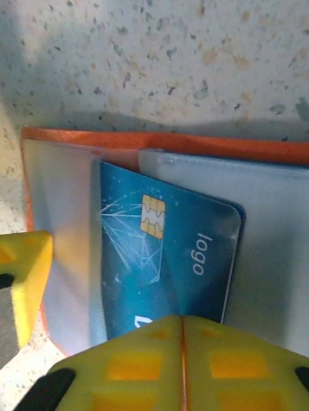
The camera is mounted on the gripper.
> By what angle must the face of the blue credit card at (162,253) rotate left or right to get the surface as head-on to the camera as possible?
turn it 40° right
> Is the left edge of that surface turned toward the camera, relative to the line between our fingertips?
no
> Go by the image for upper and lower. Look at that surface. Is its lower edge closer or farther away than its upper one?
farther away
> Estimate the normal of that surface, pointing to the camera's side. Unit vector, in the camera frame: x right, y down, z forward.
x=-0.64, y=0.20, z=-0.75
